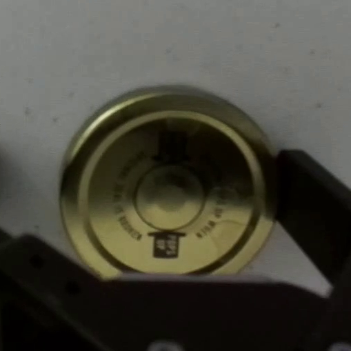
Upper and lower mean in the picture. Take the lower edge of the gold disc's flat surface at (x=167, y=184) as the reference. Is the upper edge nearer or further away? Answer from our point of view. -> nearer
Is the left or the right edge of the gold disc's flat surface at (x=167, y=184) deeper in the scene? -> right
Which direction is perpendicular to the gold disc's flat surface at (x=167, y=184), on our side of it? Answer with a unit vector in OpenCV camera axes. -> x=0.22, y=0.34, z=-0.91
